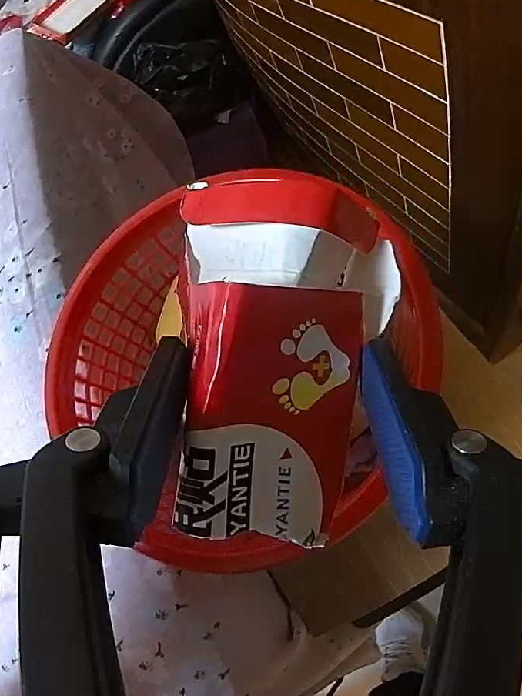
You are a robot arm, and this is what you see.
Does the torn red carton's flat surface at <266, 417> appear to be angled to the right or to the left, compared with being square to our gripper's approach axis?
right
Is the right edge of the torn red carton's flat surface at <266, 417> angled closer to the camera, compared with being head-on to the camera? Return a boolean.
false
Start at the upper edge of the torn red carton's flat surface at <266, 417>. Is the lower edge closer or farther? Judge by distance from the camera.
farther
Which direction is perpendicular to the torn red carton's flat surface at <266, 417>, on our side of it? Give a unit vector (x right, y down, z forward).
x=0.38, y=0.13, z=-0.92
